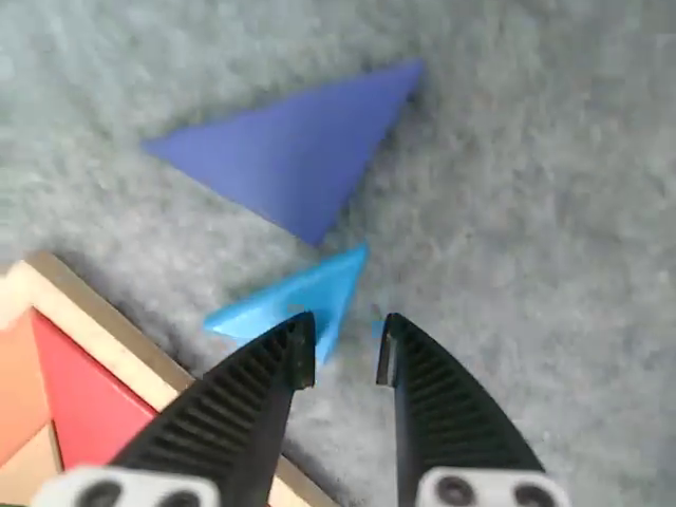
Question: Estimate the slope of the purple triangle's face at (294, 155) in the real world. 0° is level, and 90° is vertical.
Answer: 1°.

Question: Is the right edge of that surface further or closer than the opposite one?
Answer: Closer.

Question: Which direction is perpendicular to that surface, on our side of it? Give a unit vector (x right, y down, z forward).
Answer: x=-0.14, y=0.30, z=-0.94

